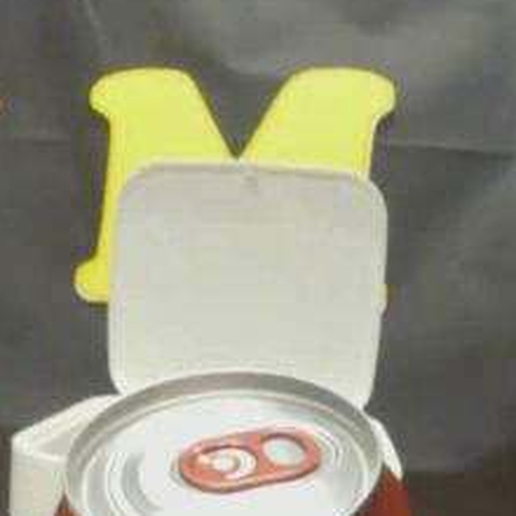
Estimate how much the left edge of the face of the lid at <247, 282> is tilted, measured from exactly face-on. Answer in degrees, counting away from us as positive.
6

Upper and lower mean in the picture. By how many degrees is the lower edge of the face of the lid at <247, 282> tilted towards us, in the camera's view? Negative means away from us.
-3

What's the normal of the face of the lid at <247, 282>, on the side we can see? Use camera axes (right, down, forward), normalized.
[-0.08, 0.02, -1.00]

